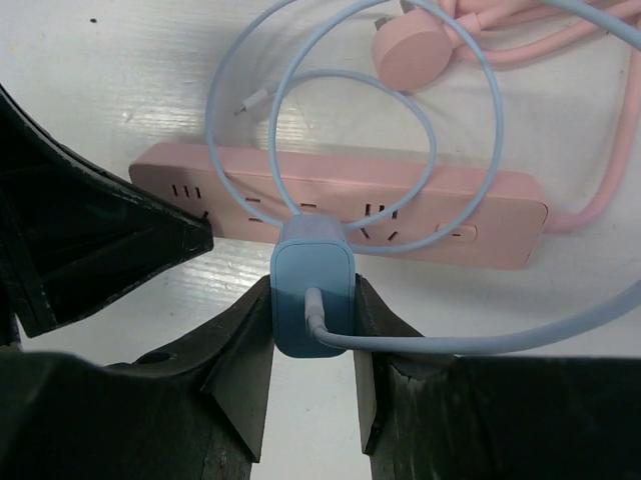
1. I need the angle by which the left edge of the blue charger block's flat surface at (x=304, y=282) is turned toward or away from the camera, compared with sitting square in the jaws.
4° toward
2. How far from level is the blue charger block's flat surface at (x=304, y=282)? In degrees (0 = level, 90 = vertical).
13°
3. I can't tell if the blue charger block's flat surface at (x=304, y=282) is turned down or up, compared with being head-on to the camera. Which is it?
down
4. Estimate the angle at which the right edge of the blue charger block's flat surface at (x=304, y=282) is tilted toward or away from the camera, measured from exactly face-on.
0°
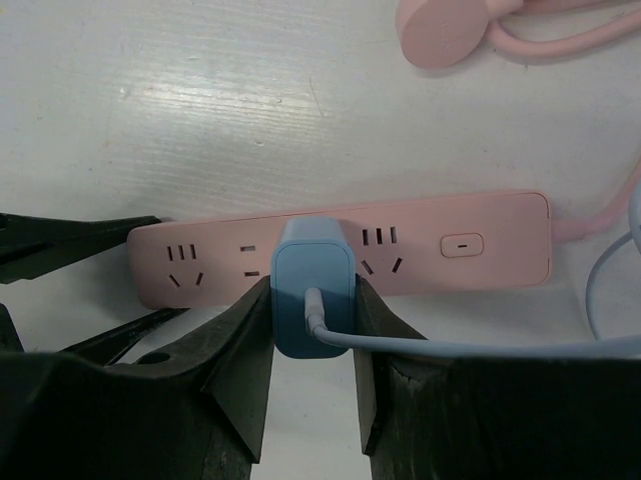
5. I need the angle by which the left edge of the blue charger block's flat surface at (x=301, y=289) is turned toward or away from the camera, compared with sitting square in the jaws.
0°
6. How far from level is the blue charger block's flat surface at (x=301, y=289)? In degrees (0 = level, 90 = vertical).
8°
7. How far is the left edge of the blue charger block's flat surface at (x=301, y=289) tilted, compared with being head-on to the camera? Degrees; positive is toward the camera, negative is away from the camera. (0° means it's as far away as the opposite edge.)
-5
